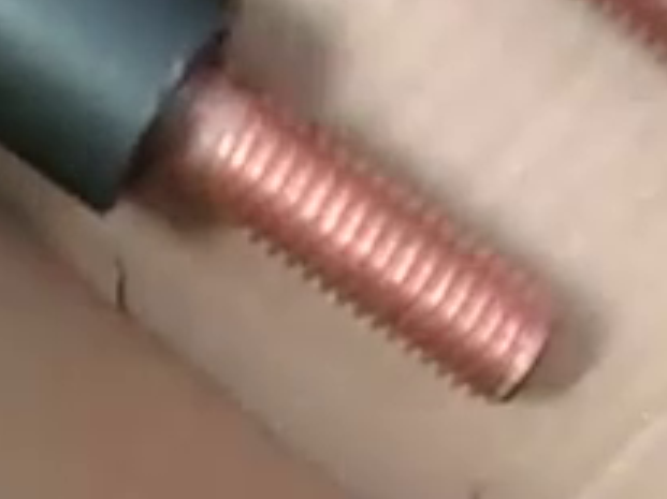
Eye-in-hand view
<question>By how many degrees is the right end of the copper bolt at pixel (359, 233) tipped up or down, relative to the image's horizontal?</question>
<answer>35° down.</answer>
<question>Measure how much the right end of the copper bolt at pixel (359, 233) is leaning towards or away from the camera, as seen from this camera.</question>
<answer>7° away.</answer>
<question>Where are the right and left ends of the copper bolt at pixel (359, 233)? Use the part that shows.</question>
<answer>(538, 359) and (172, 102)</answer>
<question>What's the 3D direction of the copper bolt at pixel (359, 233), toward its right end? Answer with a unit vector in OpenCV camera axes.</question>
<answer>[0.83, 0.55, 0.11]</answer>
